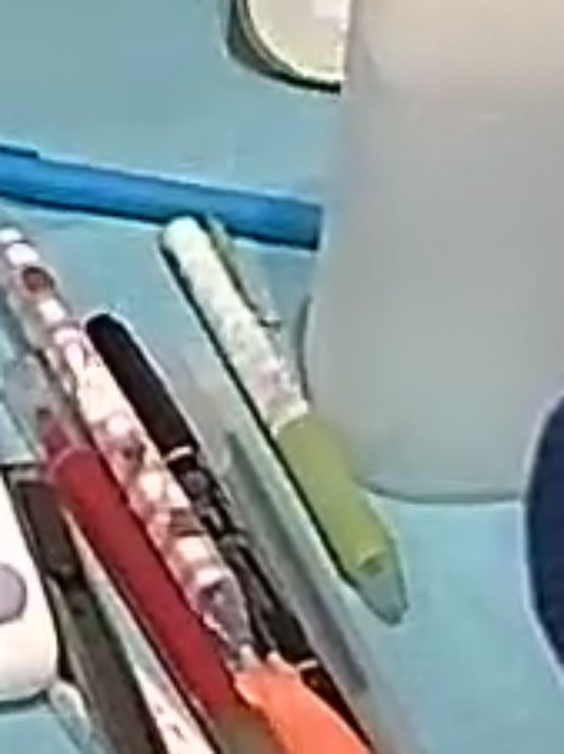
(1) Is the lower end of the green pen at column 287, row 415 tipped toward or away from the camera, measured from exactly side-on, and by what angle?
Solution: Toward by 40°.
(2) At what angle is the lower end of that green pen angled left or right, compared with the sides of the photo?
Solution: Right by 29°.
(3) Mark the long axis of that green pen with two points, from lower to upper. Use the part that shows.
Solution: column 396, row 611 and column 175, row 220
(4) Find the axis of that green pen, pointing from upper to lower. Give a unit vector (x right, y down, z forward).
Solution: [0.39, 0.66, -0.65]
